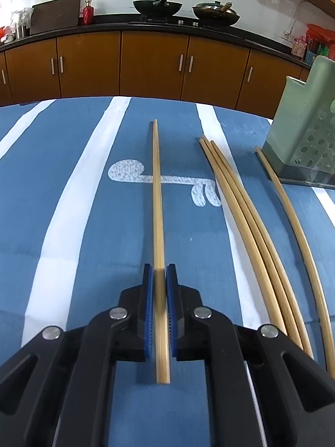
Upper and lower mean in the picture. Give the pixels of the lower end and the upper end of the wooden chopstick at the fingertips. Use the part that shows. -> (163,383) and (155,119)
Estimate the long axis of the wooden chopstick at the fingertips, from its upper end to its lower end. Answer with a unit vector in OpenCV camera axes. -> (0.05, 0.79, -0.61)
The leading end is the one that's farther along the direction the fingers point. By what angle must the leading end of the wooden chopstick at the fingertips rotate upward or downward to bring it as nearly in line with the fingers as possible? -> Turn it 36° down
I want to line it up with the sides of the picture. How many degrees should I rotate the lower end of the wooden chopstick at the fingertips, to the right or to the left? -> Turn it 2° left
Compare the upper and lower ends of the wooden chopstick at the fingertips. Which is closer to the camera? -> Lower
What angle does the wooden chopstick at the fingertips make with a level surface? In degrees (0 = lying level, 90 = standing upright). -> 0°
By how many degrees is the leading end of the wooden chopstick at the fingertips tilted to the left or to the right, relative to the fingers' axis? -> 2° left
